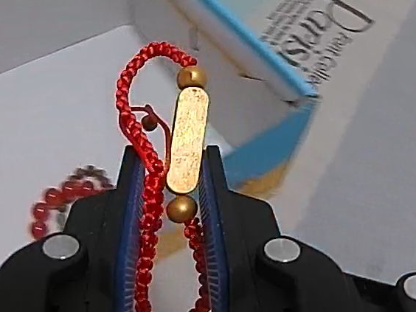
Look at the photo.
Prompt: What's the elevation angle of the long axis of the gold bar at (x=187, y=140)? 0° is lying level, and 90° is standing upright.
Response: 14°.

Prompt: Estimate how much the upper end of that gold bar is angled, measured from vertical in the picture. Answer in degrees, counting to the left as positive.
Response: -8

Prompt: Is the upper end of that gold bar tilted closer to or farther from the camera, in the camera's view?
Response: Farther.

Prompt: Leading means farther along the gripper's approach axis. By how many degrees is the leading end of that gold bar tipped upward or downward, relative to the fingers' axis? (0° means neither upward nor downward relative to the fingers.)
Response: Up by 45°.

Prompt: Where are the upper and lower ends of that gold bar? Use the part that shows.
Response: (x=194, y=86) and (x=179, y=194)

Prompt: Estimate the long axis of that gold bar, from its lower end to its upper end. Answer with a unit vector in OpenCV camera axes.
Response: [0.11, -0.95, 0.29]

